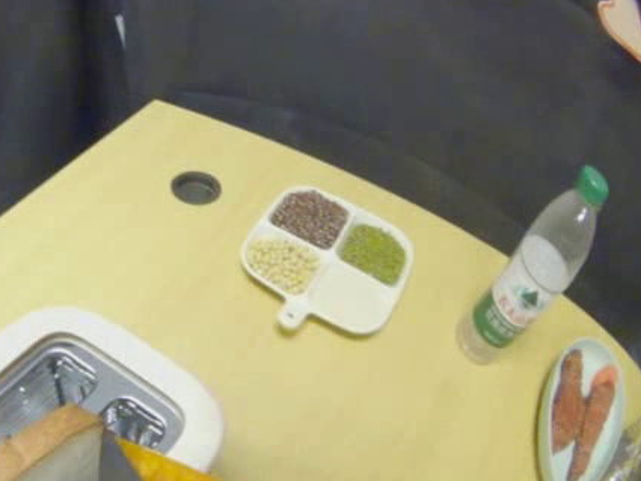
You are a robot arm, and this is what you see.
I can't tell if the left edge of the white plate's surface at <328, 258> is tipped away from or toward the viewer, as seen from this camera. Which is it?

toward

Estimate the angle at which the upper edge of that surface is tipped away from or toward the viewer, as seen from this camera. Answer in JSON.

{"direction": "away", "degrees": 42}

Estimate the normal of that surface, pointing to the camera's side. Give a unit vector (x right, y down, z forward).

x=0.28, y=-0.67, z=-0.68

